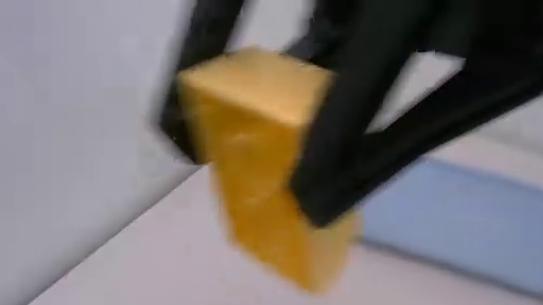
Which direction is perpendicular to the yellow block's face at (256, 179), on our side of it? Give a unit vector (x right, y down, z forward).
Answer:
x=-0.63, y=0.42, z=-0.65
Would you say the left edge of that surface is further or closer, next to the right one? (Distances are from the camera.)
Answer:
Further.
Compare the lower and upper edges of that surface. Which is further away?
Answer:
Lower.
